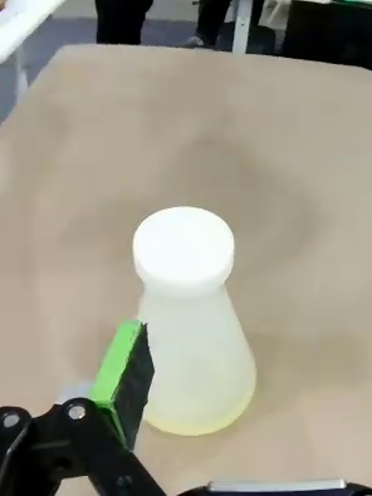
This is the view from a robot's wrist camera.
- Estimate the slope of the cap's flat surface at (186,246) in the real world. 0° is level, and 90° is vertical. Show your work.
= Normal (right, down, forward): [-0.01, -0.66, -0.75]
Up: [-0.01, -0.66, -0.75]
Result: 1 degree
